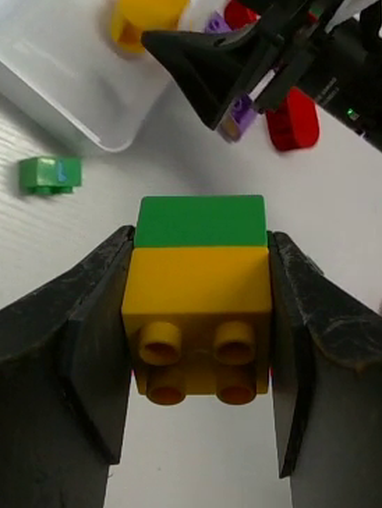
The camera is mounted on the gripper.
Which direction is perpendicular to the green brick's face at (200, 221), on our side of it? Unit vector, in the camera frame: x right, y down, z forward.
[-0.07, -0.67, -0.74]

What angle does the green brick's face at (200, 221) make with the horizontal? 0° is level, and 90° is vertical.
59 degrees

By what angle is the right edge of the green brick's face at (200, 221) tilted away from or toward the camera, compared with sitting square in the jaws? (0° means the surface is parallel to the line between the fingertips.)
toward by 1 degree

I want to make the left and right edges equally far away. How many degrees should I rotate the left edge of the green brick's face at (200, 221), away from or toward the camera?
turn it toward the camera by 5 degrees

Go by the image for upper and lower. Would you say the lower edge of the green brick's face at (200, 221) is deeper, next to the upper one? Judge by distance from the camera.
no

